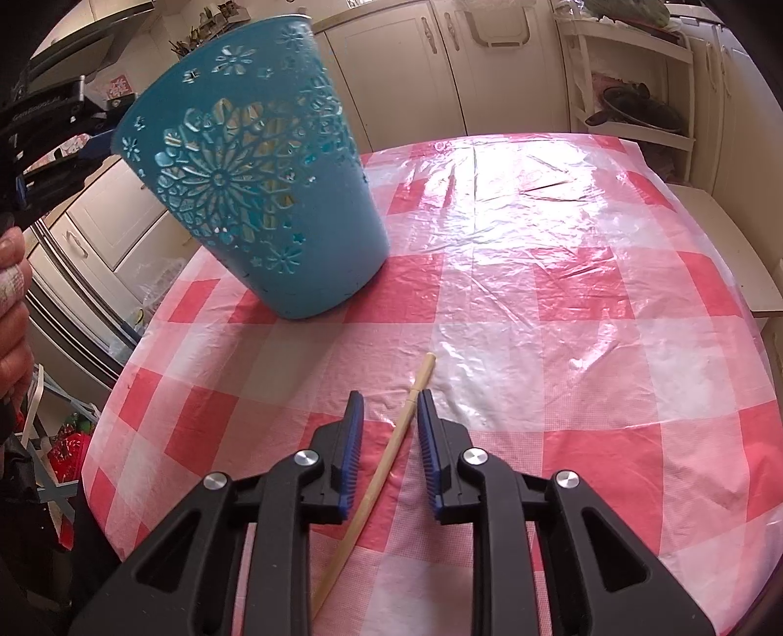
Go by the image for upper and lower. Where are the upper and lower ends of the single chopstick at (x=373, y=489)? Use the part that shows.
(x=431, y=352) and (x=309, y=617)

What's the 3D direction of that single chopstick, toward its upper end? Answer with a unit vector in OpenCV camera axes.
x=0.39, y=-0.77, z=0.50

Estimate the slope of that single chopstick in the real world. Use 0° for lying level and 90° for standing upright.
0°

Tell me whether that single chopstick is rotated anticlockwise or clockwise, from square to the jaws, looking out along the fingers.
Clockwise

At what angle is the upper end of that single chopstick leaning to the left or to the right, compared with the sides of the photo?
To the right by 25°

